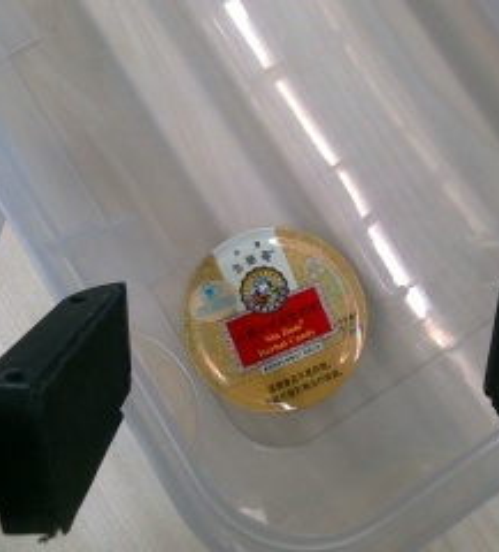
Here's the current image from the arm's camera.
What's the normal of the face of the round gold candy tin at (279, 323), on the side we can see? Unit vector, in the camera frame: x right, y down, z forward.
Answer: [0.01, -0.11, -0.99]
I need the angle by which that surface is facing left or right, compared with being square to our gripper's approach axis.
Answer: 1 degree right.
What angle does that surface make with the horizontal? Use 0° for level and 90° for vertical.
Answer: 1 degree.
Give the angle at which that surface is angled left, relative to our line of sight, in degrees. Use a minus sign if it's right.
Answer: -4
